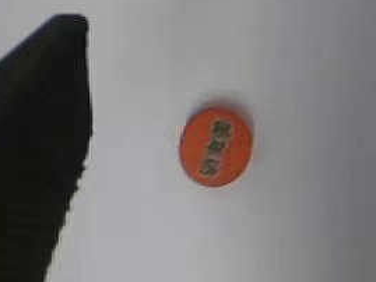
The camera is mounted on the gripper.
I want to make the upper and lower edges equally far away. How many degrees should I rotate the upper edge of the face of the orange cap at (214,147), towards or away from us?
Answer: Turn it 2° away from us
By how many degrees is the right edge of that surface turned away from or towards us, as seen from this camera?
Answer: 3° away
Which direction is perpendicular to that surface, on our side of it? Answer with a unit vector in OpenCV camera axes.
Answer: (0.01, 0.03, -1.00)
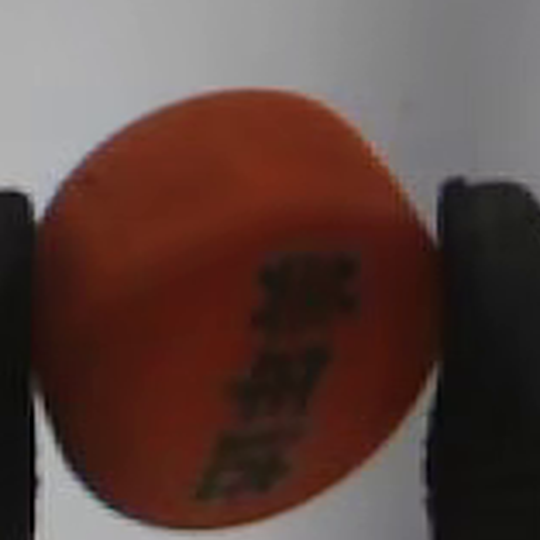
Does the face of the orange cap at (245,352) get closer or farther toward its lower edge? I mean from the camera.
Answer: Farther
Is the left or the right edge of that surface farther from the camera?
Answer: Right
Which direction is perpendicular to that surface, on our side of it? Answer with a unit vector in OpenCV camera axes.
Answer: (0.25, 0.59, -0.77)
